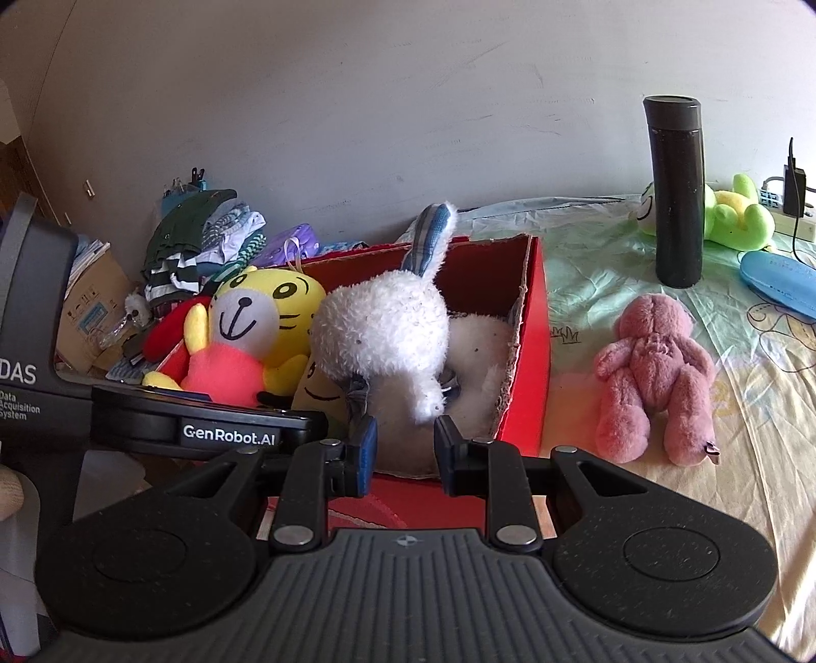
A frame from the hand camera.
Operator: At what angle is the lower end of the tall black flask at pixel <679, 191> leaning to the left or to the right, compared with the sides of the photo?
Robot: 1 degree right
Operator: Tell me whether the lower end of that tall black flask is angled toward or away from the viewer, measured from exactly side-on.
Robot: away
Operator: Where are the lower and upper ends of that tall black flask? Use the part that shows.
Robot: <676, 287> and <671, 95>
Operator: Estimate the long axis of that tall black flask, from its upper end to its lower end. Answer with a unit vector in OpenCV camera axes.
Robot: [0.30, 0.77, 0.56]
